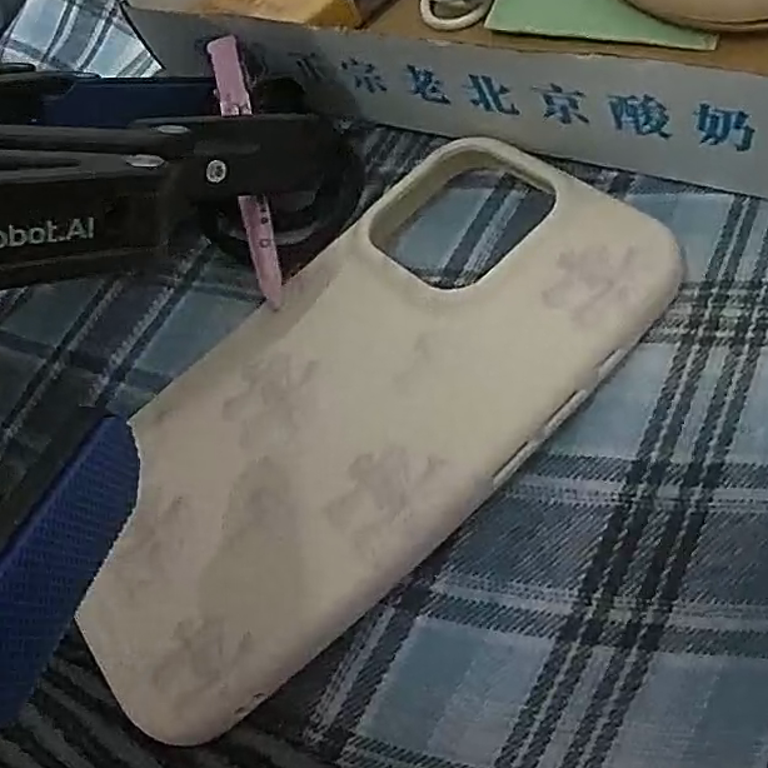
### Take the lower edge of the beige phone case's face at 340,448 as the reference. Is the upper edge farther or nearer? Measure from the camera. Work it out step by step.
Normal (right, down, forward): [-0.32, -0.50, -0.80]
Result: farther

